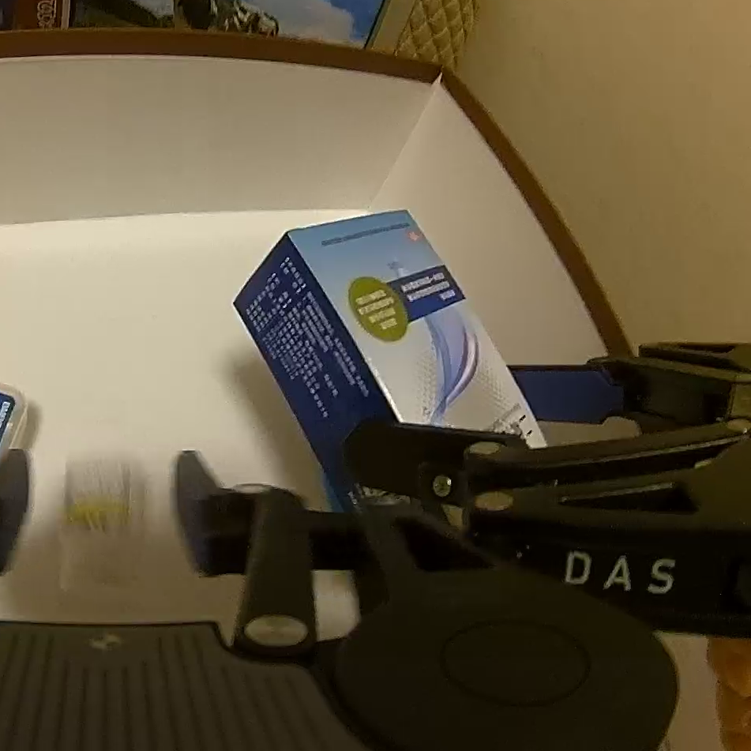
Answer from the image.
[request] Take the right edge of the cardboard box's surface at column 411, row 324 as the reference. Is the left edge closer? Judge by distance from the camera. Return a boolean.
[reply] true
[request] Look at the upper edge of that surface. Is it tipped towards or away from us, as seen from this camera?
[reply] away
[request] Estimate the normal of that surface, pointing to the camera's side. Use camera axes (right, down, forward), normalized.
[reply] [0.55, -0.41, -0.73]
